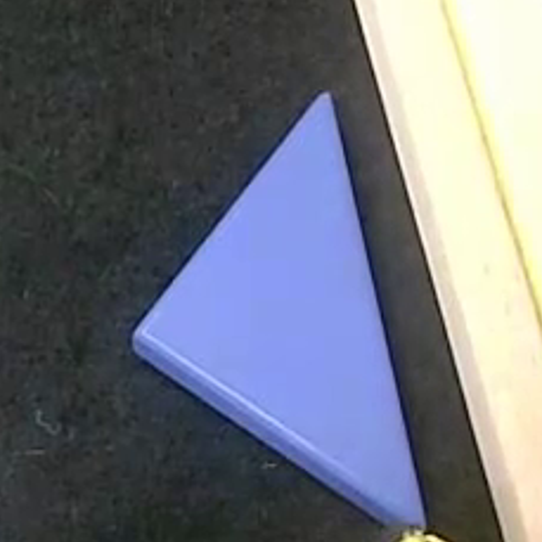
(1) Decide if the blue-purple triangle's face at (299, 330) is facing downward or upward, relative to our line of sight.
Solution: Up.
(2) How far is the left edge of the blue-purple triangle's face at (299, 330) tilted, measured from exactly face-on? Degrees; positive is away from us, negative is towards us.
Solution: -7
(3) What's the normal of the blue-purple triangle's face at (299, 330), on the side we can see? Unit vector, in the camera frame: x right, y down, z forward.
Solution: [0.08, -0.40, -0.91]
